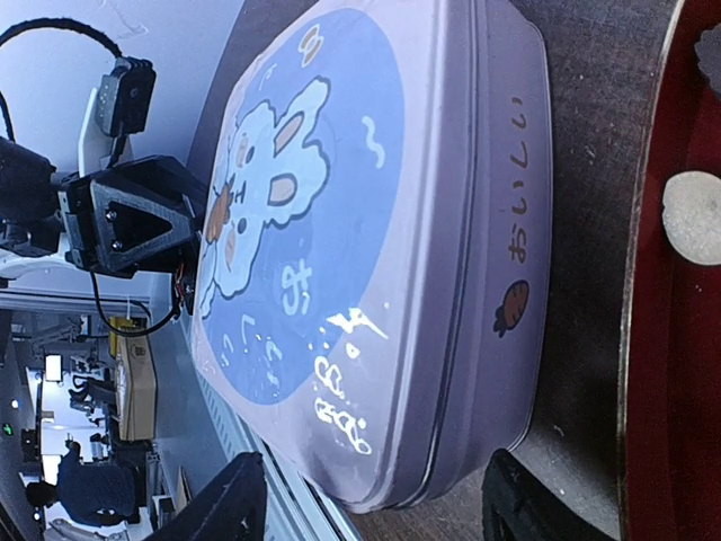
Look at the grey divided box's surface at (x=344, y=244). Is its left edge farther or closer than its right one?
farther
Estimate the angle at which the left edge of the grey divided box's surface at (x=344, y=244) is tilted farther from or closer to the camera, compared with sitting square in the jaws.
47° farther
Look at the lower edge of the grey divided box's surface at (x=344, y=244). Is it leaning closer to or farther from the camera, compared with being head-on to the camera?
closer
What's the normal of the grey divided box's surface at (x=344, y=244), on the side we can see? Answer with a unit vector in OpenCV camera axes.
x=-0.75, y=-0.11, z=-0.65
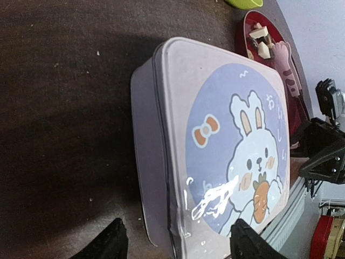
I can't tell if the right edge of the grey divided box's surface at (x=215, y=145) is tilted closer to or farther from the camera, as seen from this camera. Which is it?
farther
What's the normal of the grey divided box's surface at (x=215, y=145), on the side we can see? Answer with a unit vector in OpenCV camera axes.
x=0.51, y=-0.09, z=-0.86
